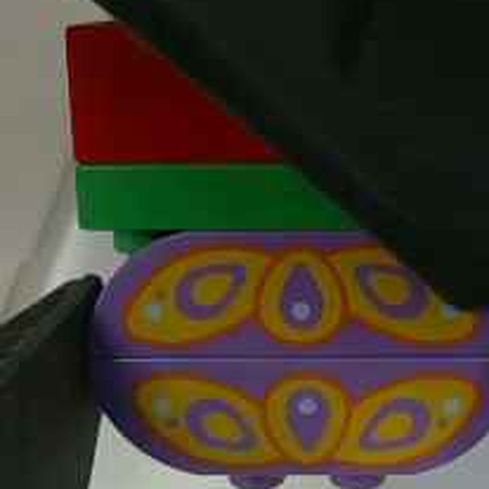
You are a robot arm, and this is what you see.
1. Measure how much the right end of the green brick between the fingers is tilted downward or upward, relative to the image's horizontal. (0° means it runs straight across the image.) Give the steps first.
Ends: right (356, 204); left (75, 194)
Result: 2 degrees down
